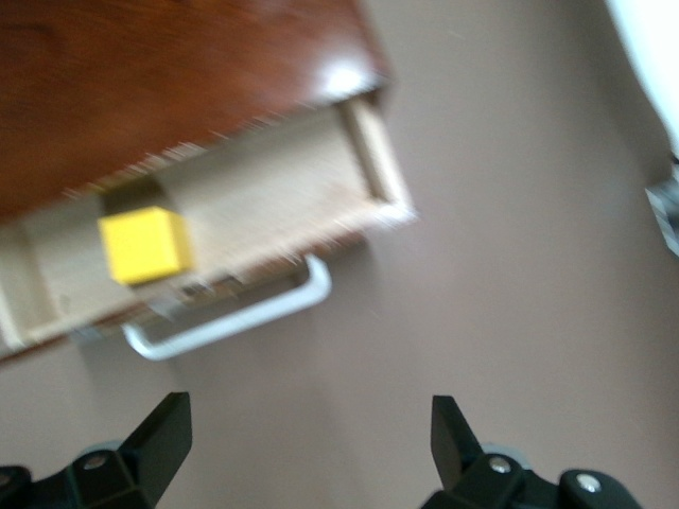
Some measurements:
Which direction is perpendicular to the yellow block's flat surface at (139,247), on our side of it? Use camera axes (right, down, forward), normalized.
[0.02, -0.08, -1.00]
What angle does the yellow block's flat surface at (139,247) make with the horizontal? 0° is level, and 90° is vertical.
2 degrees
